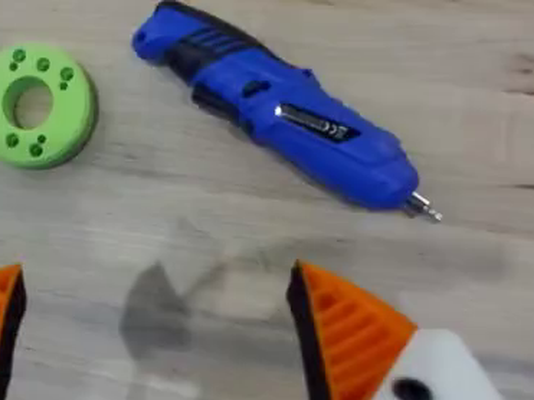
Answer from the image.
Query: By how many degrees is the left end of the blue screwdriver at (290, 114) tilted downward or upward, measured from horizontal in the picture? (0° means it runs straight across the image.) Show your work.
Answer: Ends: left (146, 13); right (441, 219)
Result: Up by 35 degrees.
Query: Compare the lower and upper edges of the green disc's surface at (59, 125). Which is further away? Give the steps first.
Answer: Normal (right, down, forward): (0.06, -0.12, -0.99)
Result: Upper.
